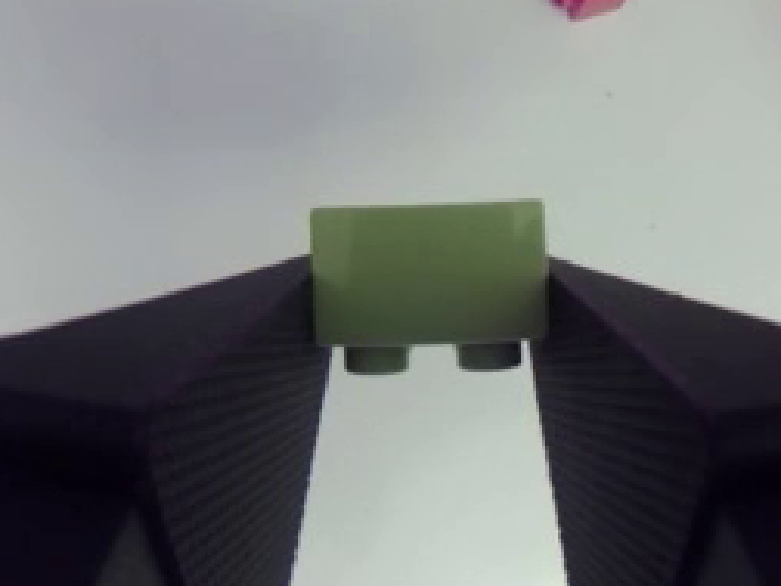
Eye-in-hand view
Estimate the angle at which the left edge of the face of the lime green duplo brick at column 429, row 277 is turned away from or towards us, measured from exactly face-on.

2° away.

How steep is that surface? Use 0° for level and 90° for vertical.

20°.

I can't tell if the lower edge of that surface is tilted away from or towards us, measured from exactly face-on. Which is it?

Away.

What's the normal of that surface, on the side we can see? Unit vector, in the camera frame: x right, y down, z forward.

x=-0.09, y=0.28, z=-0.96

